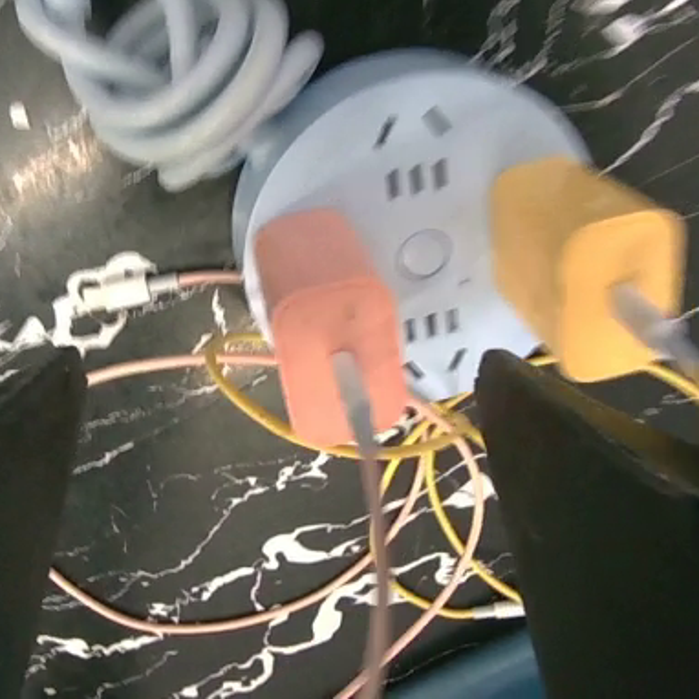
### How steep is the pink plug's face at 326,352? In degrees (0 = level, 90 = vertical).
3°

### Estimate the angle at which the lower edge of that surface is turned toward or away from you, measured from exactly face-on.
30° away

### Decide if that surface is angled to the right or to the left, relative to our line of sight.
right

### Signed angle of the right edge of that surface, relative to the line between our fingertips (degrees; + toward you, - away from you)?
-7

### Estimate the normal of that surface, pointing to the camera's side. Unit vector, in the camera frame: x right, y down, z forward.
[0.20, 0.50, -0.85]

